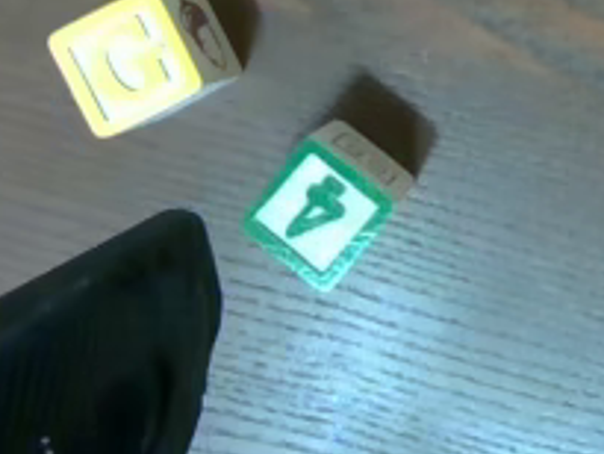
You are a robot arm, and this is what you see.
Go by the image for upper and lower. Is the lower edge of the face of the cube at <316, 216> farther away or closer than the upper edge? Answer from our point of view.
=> Farther away.
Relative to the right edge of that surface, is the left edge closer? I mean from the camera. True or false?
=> False.
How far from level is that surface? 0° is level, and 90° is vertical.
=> 1°.
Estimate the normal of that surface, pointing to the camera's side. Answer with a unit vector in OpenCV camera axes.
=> (-0.28, 0.23, -0.93)
